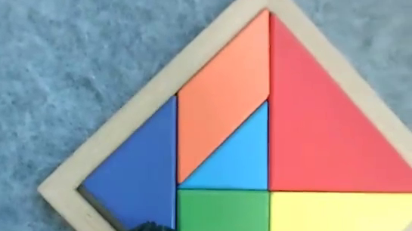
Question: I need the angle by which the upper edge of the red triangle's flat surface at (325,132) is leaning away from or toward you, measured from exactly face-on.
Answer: 8° away

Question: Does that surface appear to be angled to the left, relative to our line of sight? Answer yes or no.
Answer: no

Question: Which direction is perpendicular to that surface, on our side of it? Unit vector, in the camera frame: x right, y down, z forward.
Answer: x=0.20, y=-0.17, z=-0.96

